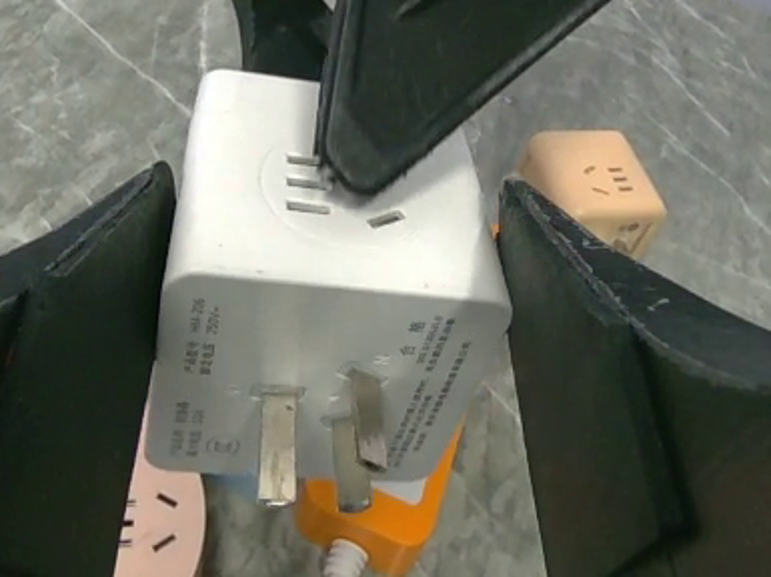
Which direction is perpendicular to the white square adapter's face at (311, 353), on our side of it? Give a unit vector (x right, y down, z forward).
[0.08, 0.71, -0.70]
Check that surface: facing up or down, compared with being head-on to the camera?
down
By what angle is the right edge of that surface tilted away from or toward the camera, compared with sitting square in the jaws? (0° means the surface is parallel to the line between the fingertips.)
5 degrees away
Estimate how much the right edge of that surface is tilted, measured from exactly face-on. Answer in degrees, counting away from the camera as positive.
1
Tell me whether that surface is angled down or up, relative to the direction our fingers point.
up
